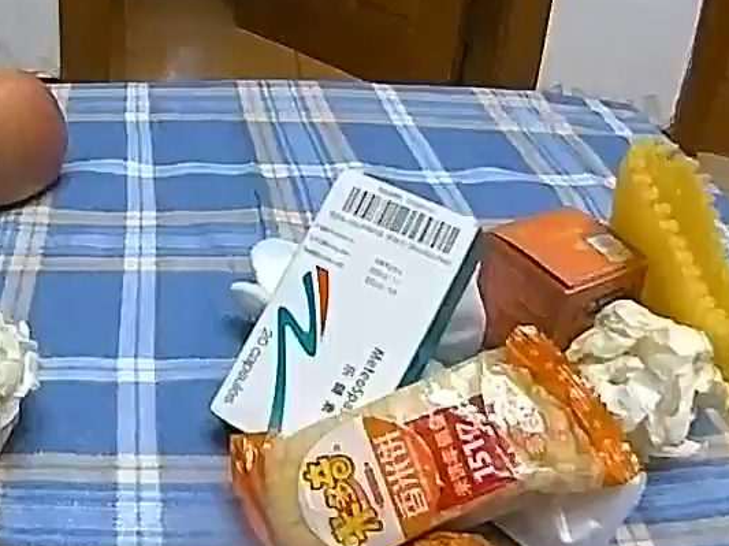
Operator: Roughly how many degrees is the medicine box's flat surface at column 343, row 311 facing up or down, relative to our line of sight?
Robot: 17° up
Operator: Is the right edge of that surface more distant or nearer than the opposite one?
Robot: nearer
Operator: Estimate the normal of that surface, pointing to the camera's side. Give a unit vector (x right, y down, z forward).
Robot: [-0.20, -0.33, -0.92]
